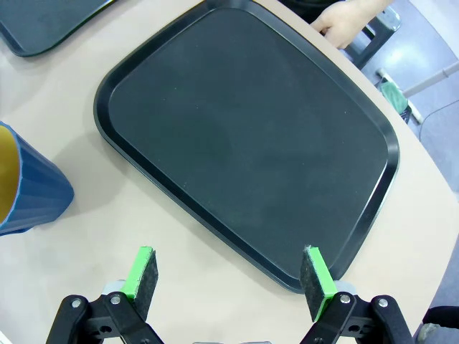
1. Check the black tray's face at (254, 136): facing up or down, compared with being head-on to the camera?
up
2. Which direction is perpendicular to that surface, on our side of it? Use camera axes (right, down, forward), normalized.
(0.21, -0.16, -0.96)
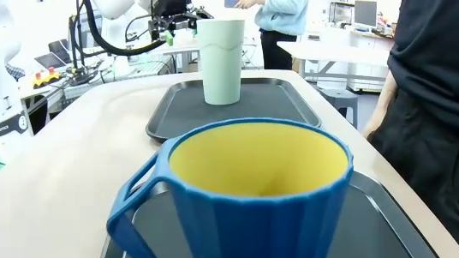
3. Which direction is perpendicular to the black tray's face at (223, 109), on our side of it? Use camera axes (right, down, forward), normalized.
(-0.04, -0.93, -0.38)
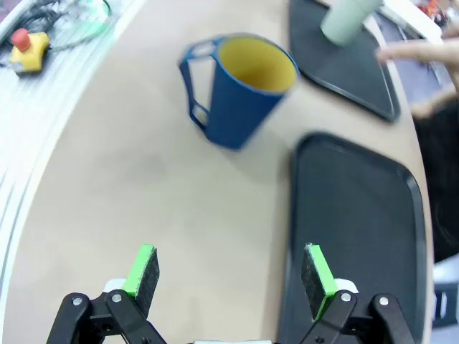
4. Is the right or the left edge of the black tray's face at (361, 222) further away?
the right edge
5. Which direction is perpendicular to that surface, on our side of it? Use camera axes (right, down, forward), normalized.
(0.26, -0.39, -0.89)
